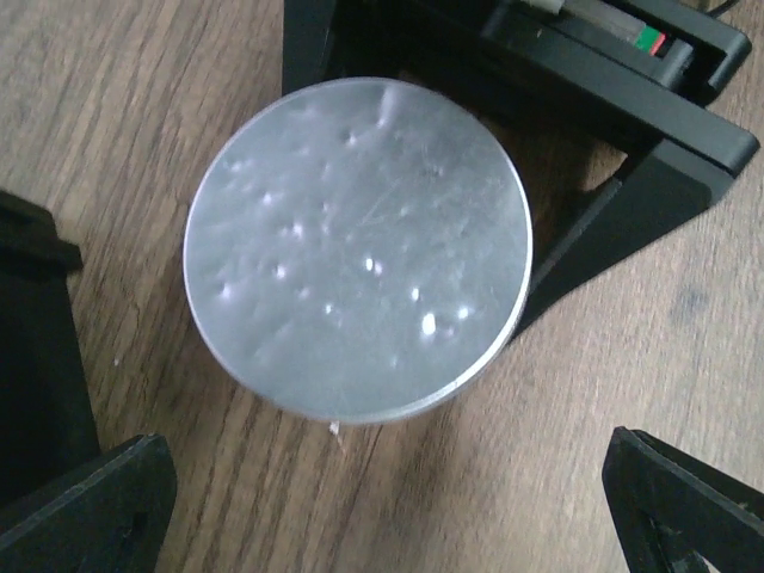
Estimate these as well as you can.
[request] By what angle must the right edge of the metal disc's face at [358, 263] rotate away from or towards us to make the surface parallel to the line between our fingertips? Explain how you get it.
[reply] Normal (right, down, forward): (-0.09, -0.23, -0.97)
Line between the fingertips: (1.00, -0.01, -0.02)
Result: turn it 4° away from us
